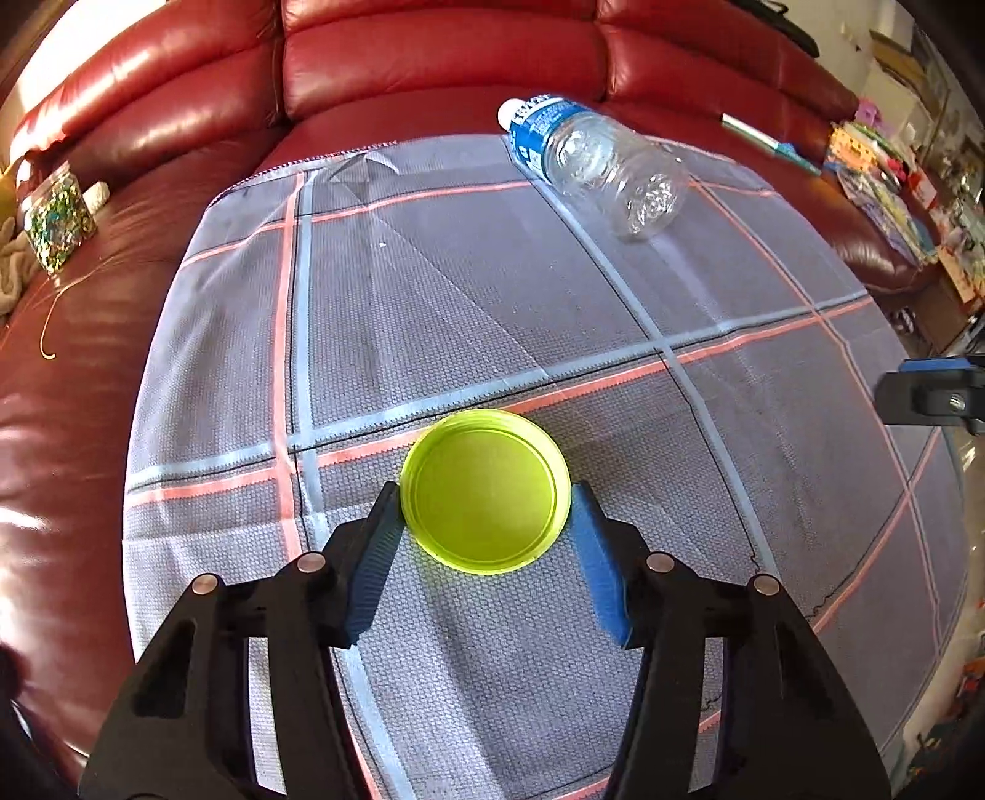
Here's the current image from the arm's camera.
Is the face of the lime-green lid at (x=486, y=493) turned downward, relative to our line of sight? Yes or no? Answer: No
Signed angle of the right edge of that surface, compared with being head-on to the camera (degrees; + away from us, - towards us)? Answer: 0
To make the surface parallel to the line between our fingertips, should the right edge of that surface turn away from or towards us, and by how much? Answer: Turn it 1° away from us
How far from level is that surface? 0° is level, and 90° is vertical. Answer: 5°
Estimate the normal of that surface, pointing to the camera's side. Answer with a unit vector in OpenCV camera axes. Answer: [0.02, -0.42, -0.91]
